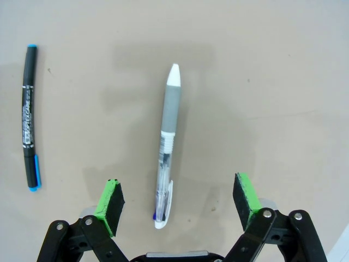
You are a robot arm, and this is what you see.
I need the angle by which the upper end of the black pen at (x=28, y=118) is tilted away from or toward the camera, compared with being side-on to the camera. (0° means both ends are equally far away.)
12 degrees toward

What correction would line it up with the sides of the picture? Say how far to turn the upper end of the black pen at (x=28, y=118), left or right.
turn it 1 degree right

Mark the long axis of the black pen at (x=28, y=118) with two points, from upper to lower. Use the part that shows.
(x=32, y=44) and (x=35, y=191)

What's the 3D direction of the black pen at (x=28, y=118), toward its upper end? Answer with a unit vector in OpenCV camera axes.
x=0.13, y=-0.97, z=-0.22

